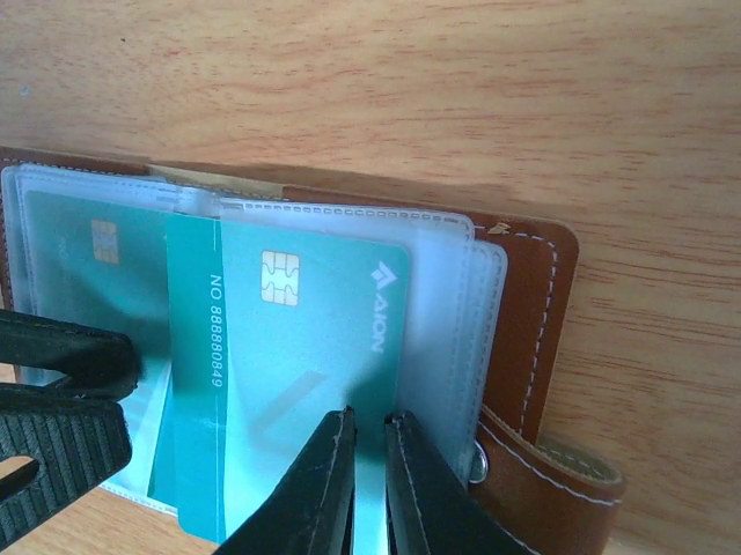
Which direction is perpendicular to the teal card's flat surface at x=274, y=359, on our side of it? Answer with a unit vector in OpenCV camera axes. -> (-0.33, 0.21, -0.92)
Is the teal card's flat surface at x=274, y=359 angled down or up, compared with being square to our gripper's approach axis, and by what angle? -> up by 13 degrees
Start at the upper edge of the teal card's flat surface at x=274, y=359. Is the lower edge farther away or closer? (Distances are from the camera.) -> farther away
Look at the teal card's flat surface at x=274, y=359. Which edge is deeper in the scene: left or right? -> the left edge
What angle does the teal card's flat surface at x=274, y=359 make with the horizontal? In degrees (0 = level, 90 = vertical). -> 4 degrees
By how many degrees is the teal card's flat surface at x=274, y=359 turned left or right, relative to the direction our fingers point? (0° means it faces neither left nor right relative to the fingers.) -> left by 19 degrees
